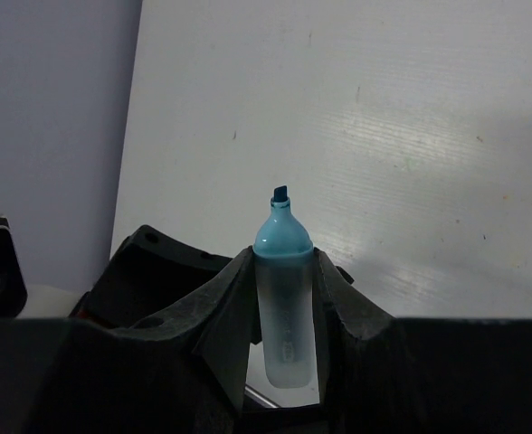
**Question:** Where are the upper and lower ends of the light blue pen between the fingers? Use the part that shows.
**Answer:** (279, 186) and (289, 388)

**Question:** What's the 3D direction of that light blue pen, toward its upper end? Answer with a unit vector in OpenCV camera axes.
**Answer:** (-0.06, -0.92, -0.40)

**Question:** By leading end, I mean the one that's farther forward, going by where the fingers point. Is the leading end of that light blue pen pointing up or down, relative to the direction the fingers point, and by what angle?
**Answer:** 63 deg up

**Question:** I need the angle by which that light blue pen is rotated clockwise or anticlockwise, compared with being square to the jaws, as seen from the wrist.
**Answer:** 1 deg anticlockwise

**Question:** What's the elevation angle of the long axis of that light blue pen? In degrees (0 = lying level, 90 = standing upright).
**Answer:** 17 deg

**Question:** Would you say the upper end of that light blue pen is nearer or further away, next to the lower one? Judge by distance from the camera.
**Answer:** Nearer

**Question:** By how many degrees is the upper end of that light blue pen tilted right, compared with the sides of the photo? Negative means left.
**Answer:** -3

